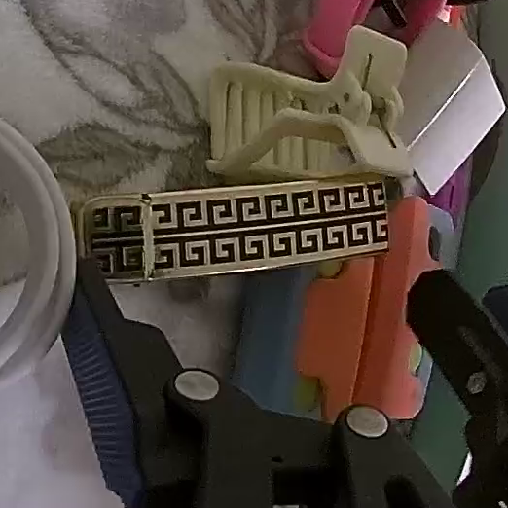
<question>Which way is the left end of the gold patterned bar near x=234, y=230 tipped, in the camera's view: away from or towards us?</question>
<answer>Towards.</answer>
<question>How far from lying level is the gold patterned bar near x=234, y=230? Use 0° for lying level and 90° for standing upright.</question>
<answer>21 deg.</answer>
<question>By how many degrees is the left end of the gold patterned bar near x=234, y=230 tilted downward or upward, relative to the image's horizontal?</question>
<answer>6 deg down.</answer>
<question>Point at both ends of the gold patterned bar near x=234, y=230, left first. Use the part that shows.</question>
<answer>x=77, y=244 and x=388, y=209</answer>
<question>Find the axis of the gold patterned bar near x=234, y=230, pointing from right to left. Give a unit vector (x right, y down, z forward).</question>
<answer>(-0.95, 0.09, -0.31)</answer>
